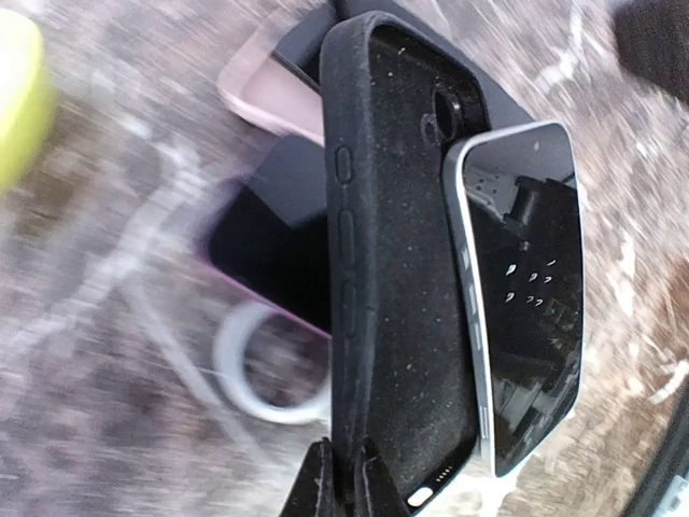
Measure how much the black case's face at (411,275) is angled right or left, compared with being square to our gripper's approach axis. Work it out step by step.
Normal (right, down, forward): (0.61, 0.09, -0.78)
Fingers: (-0.02, -0.40, 0.92)
Result: right by 38°

